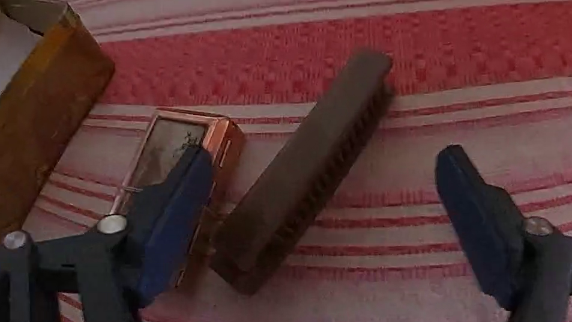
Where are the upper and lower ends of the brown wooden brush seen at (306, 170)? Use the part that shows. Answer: (385, 54) and (224, 280)
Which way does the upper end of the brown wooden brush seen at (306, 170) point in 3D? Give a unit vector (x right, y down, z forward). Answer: [0.58, -0.79, 0.19]
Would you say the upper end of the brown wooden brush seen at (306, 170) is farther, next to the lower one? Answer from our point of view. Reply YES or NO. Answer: YES
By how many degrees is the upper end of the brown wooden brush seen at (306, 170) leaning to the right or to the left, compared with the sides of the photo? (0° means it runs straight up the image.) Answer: 36° right.
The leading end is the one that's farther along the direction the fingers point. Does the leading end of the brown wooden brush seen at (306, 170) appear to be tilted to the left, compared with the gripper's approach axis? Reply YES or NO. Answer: NO
